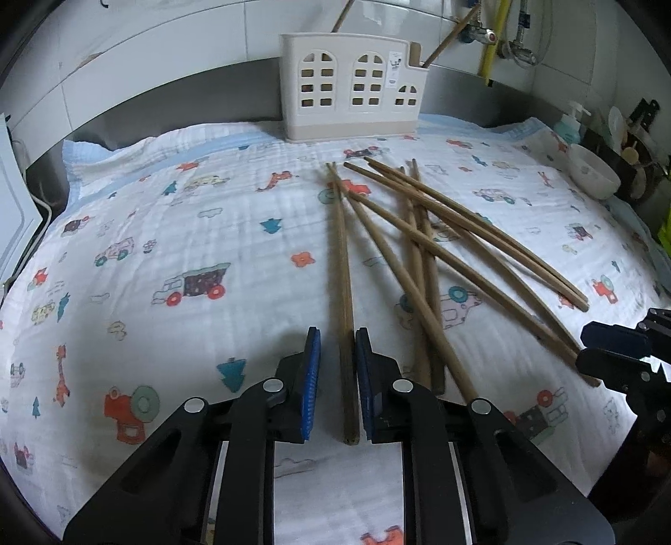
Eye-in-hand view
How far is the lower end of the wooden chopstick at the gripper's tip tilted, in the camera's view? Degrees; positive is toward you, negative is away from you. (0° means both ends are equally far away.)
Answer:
39
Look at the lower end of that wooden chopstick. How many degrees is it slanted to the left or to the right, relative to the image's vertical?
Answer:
to the right by 3 deg
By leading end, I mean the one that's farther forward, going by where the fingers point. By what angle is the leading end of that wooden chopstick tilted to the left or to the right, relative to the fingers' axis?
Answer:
to the left by 2 deg
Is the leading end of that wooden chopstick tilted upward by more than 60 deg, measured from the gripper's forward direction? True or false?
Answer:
false
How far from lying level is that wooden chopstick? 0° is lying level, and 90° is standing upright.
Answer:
1 deg
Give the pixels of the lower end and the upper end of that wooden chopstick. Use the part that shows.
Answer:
x=352, y=444 and x=338, y=185
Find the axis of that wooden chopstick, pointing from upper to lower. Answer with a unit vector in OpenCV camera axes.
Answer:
[0.02, 0.78, -0.63]
